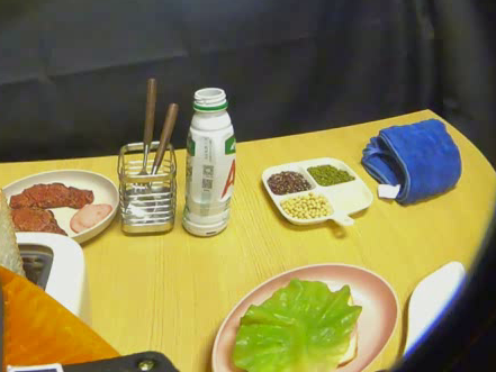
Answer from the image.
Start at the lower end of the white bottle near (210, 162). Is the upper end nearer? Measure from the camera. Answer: Yes
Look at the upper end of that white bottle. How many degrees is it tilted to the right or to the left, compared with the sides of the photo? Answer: Right by 2 degrees
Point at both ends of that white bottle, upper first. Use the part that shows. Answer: (208, 88) and (204, 236)
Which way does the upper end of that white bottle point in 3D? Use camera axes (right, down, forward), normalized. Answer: x=0.07, y=-0.90, z=-0.43
